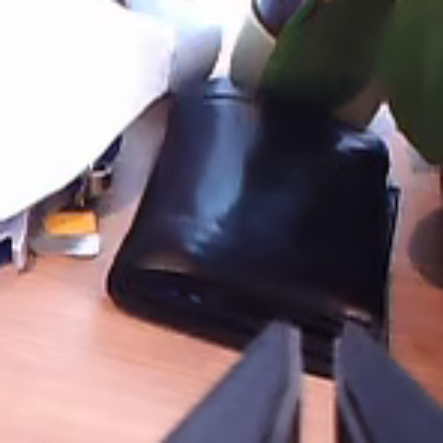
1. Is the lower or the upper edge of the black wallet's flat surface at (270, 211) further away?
Upper
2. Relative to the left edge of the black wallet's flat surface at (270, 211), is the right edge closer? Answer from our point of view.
No
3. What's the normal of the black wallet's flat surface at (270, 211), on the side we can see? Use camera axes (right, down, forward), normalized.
[0.27, -0.69, -0.68]
